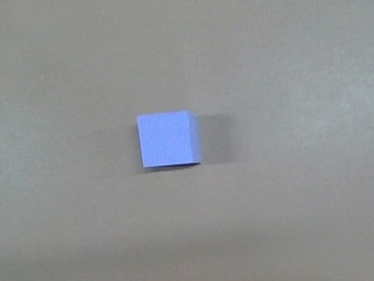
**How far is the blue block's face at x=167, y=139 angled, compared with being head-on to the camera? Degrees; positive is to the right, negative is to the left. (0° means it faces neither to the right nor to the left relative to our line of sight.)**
-17

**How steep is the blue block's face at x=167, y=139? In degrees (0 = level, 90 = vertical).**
6 deg

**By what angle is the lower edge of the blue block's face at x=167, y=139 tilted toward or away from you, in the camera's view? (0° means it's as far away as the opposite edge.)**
4 deg away

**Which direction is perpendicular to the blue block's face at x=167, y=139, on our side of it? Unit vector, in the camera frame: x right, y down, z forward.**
x=-0.26, y=0.06, z=-0.96

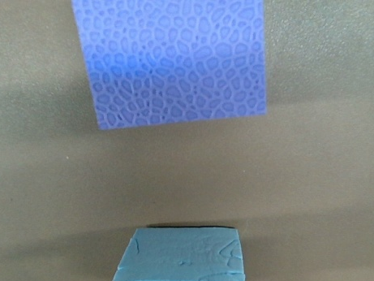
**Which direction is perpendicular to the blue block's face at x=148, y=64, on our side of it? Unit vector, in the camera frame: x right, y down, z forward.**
x=0.00, y=0.35, z=-0.94

